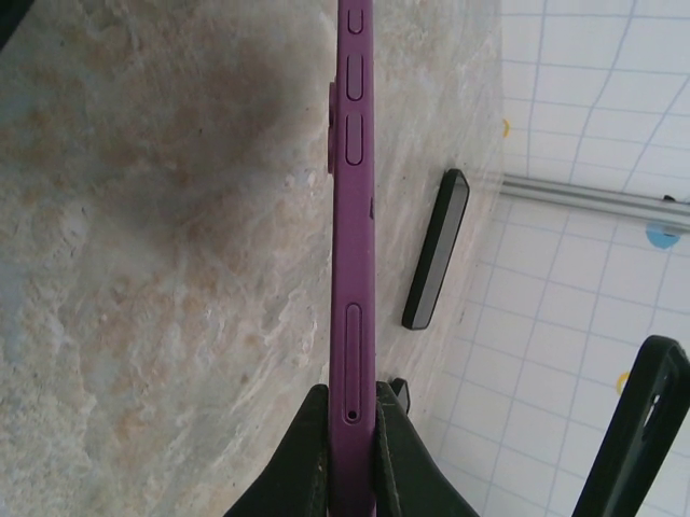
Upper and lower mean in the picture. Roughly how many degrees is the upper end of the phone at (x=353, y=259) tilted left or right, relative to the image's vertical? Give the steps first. Ends: upper (x=354, y=0); lower (x=352, y=516)
Result: 0 degrees
